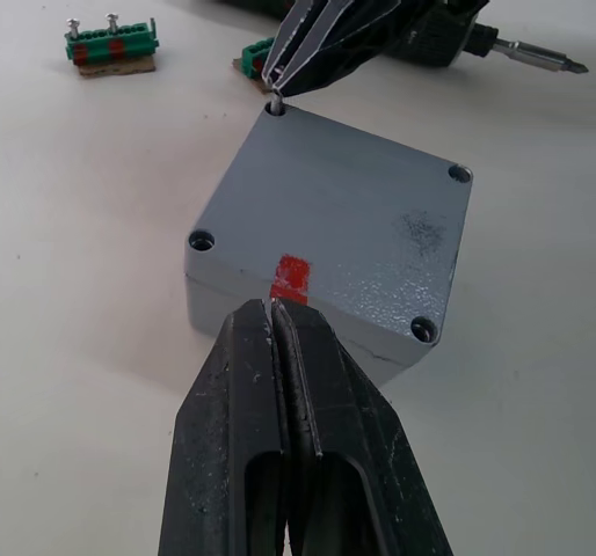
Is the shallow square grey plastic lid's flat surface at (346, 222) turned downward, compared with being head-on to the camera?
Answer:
no
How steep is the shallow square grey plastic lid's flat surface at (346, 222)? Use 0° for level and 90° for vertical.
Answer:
1°
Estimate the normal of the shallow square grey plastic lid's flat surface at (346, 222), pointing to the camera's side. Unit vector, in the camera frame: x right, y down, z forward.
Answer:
x=0.18, y=-0.48, z=-0.86
